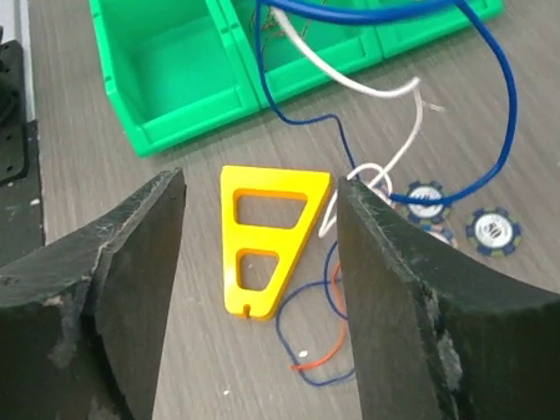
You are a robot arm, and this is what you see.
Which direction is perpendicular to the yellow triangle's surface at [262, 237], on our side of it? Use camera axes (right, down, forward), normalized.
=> x=-0.18, y=-0.42, z=-0.89
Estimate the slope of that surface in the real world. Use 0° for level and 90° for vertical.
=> 1 degree
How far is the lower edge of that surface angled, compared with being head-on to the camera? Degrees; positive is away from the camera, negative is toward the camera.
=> -23
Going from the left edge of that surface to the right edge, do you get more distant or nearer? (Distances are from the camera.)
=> nearer
